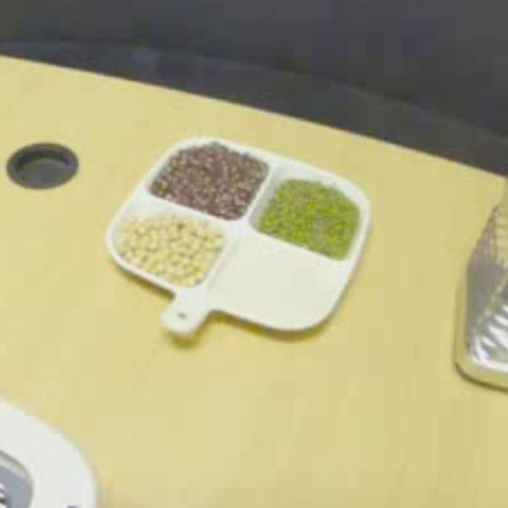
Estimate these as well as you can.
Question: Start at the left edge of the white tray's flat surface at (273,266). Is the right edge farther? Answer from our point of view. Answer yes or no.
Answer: yes

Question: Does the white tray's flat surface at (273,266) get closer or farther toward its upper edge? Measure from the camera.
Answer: farther

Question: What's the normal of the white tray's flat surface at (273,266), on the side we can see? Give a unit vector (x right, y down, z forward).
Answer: (0.16, -0.65, -0.74)

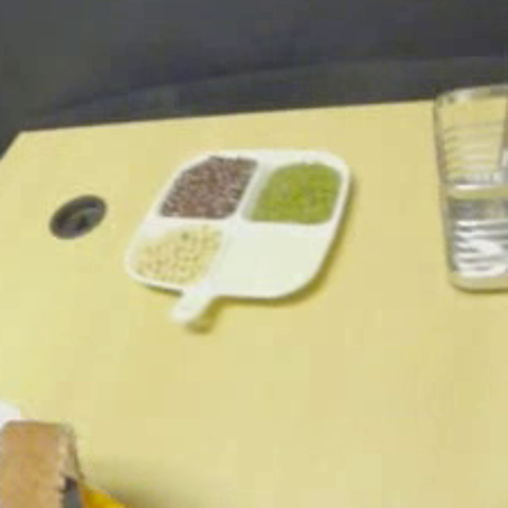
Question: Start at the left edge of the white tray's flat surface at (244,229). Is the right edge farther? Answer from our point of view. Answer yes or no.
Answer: no

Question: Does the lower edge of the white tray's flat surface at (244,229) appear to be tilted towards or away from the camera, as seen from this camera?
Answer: towards the camera

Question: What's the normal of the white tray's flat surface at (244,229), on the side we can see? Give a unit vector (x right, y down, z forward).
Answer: (-0.21, -0.65, -0.73)

